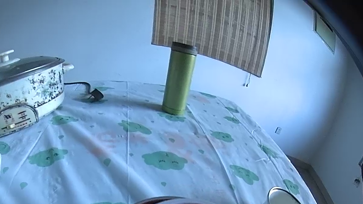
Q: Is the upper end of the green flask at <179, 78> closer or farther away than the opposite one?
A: closer
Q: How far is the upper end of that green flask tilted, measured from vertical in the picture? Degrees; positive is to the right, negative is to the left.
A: 10
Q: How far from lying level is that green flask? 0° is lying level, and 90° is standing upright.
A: 88 degrees
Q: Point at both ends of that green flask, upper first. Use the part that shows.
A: <184, 43> and <172, 114>
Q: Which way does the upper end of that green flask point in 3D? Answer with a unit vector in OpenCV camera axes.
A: [0.22, -0.93, -0.29]
